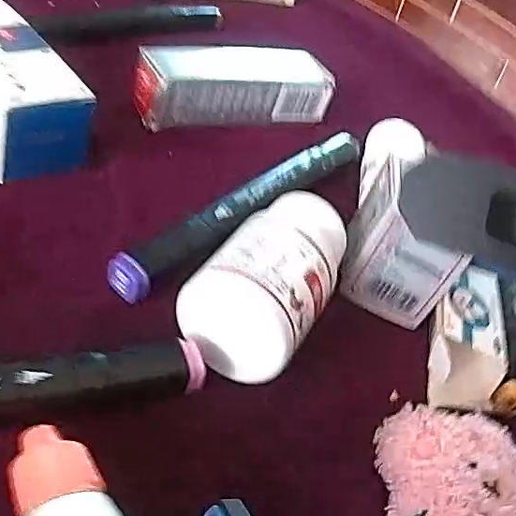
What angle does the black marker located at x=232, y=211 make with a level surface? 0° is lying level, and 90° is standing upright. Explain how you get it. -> Ends: right x=354, y=137; left x=110, y=287
Axis, left to right (right, down, forward): [0.59, -0.42, 0.68]
Up: [0.33, -0.66, -0.68]
Result: 1°
